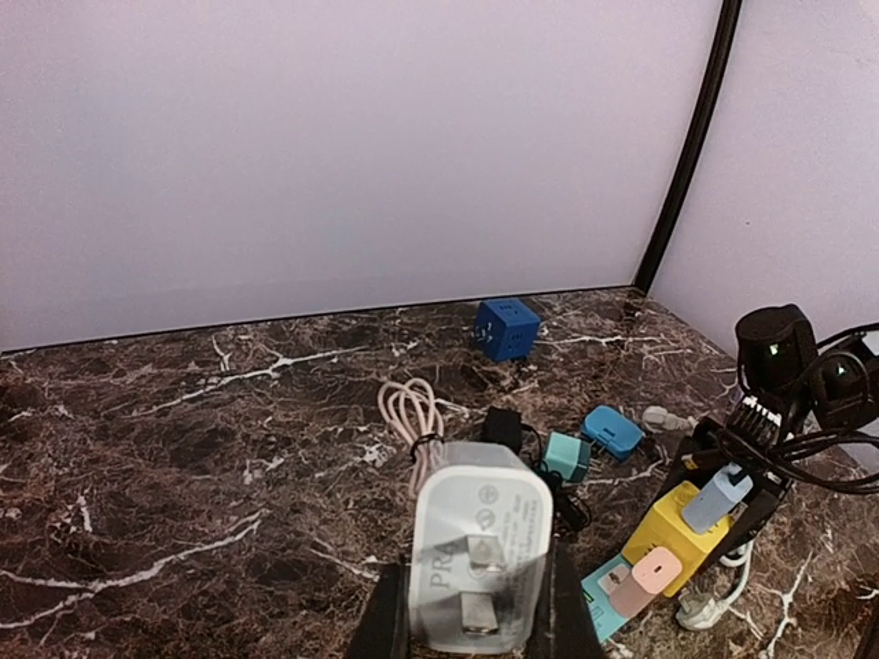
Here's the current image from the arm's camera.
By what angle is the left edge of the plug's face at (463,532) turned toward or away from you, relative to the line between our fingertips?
4 degrees away
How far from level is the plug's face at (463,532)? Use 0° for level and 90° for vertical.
47 degrees
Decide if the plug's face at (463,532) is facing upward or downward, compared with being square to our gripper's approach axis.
Up
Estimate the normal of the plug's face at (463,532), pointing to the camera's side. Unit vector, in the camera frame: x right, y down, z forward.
[-0.07, -0.24, -0.97]
